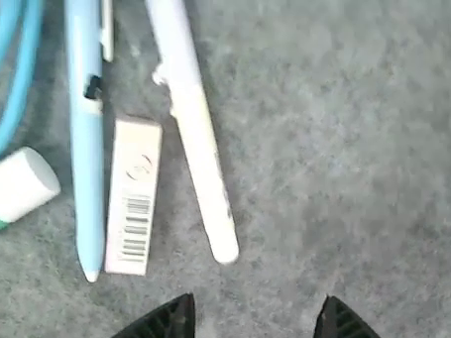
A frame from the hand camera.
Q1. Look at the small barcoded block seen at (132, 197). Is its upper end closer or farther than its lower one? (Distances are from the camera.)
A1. closer

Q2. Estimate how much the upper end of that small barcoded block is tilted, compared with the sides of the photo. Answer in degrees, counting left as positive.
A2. -7

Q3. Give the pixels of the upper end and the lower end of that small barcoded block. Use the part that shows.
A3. (141, 119) and (124, 274)

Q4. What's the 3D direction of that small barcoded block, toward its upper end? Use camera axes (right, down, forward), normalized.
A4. x=0.18, y=-0.97, z=-0.18

